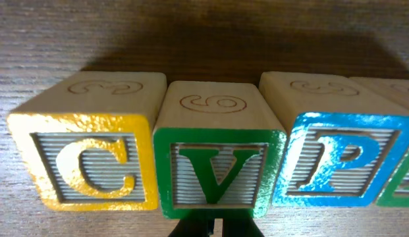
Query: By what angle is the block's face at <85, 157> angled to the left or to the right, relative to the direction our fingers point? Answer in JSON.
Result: {"direction": "right", "degrees": 1}
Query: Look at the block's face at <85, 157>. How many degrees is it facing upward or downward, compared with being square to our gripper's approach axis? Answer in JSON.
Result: {"direction": "down", "degrees": 2}
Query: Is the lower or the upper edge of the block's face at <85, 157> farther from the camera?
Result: lower
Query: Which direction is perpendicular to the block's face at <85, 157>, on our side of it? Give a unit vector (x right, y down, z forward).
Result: x=-0.01, y=0.48, z=-0.88
